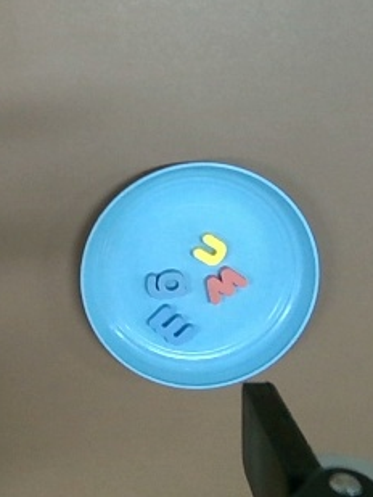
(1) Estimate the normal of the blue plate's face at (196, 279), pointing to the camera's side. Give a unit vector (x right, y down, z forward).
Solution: x=0.12, y=0.30, z=-0.95
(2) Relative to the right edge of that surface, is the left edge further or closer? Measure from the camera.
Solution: Closer
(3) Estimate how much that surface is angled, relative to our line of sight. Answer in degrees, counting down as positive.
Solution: 20
